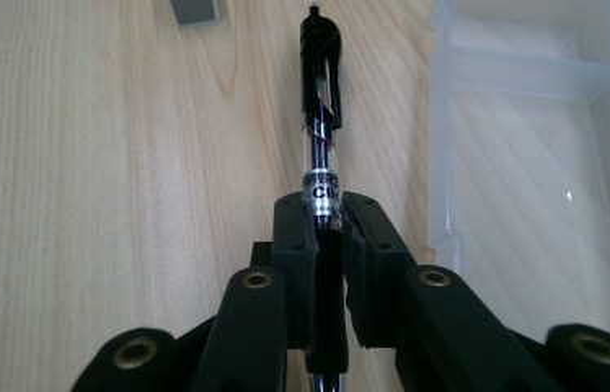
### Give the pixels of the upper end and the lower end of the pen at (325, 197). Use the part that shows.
(315, 5) and (333, 391)

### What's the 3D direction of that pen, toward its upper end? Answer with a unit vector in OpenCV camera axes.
[-0.03, -0.95, 0.32]

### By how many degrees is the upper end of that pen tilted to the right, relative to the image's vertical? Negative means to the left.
-3

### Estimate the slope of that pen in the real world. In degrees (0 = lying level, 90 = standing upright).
4 degrees

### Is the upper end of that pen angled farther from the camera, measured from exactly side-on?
yes

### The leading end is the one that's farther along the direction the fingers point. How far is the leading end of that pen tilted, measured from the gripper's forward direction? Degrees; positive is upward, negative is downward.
54

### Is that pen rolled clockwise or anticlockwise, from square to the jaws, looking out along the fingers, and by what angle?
anticlockwise by 1 degree

